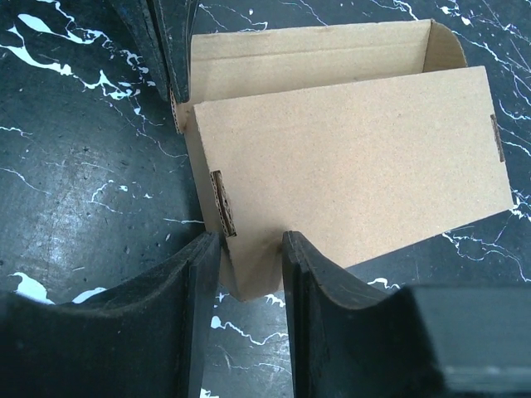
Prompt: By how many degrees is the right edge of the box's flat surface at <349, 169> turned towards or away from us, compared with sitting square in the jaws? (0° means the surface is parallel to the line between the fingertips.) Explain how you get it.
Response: Normal (right, down, forward): [0.32, -0.03, -0.95]
Line between the fingertips: [1.00, 0.00, 0.03]
Result: away by 17°

